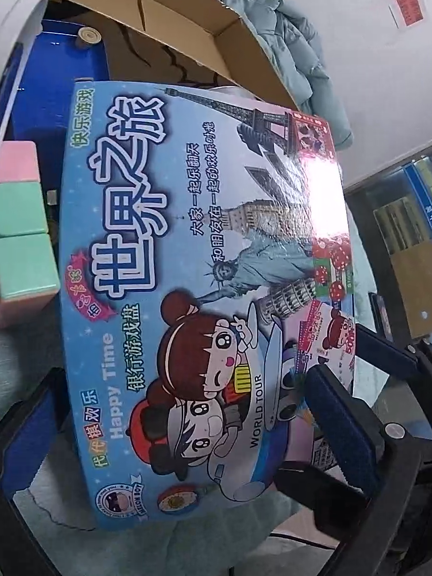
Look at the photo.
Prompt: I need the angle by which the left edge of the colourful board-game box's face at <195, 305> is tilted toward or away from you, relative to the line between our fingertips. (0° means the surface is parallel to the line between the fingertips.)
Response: Toward by 18 deg

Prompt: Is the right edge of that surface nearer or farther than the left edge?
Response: Farther

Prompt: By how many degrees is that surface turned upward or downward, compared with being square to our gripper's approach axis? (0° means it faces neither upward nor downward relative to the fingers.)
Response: Up by 18 deg

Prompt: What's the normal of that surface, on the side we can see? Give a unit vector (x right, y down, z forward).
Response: x=0.42, y=-0.04, z=-0.91

